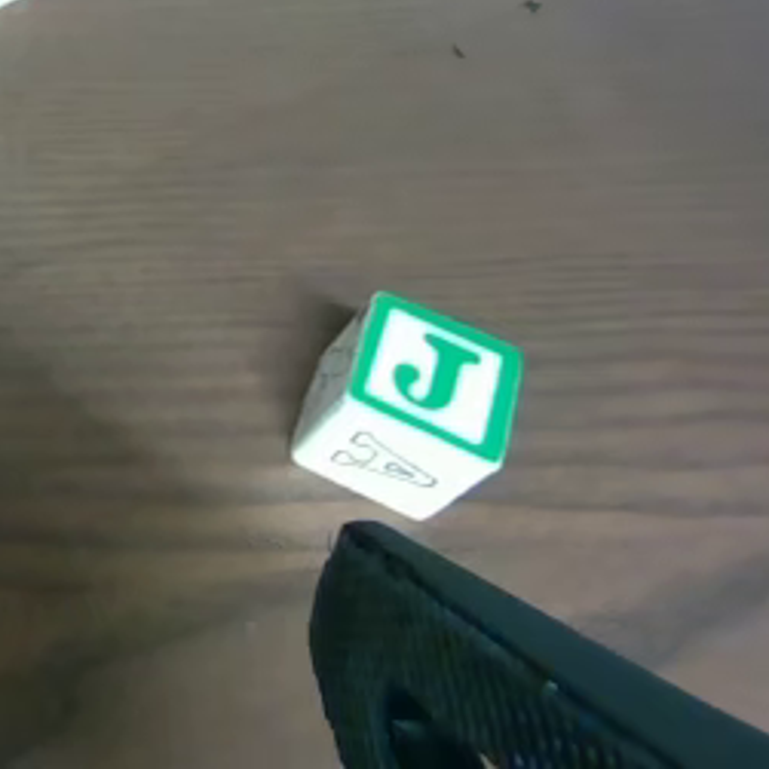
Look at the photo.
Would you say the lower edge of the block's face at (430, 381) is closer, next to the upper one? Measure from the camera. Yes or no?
Yes
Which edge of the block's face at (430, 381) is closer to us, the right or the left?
The left edge
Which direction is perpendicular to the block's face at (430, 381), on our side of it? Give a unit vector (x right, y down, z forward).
[0.41, -0.45, -0.79]
